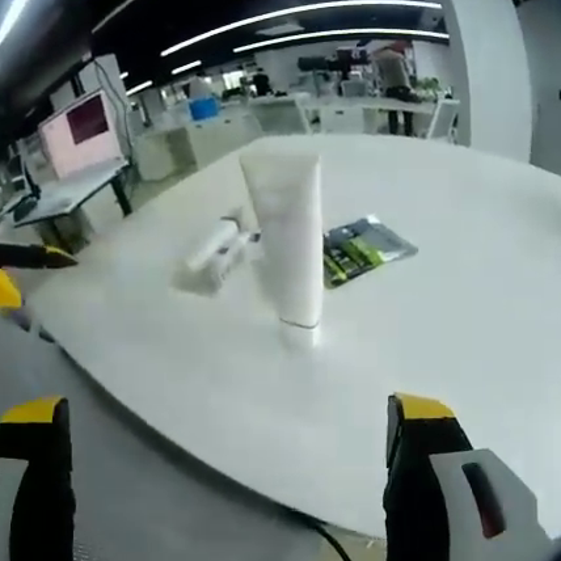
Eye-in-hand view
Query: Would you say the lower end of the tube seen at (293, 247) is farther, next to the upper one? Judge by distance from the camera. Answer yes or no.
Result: yes
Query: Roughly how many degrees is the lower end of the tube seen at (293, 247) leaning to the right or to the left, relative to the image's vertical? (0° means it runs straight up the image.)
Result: right by 6 deg
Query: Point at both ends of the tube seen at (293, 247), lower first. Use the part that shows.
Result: (300, 347) and (279, 149)
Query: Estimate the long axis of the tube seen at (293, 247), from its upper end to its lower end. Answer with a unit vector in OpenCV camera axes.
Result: (0.10, 0.80, 0.59)
